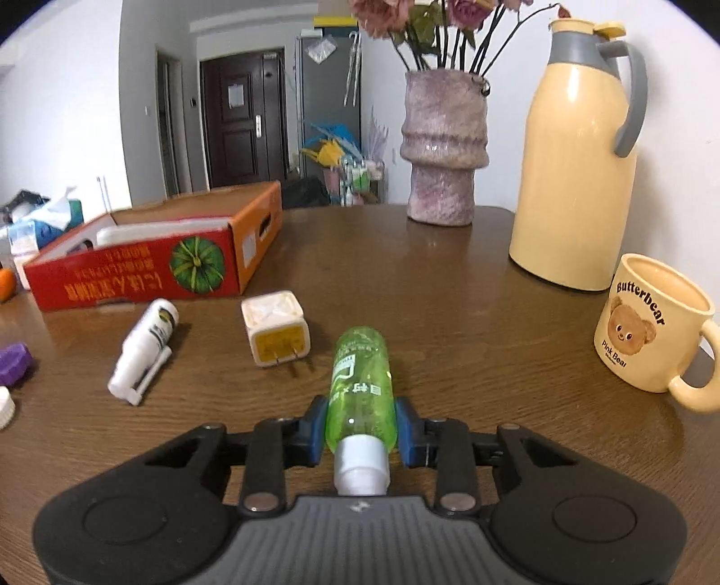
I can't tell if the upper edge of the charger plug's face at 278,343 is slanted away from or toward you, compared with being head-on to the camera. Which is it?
toward

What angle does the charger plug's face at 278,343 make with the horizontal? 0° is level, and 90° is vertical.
89°

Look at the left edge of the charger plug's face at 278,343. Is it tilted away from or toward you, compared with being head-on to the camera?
toward

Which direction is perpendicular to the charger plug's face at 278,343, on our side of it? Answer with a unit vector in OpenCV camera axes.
(0.39, 0.43, -0.81)

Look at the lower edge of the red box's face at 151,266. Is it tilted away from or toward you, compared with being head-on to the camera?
away

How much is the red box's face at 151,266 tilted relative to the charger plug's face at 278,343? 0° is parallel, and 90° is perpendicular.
21°

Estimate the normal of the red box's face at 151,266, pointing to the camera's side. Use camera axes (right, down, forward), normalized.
(0.04, 0.52, -0.85)

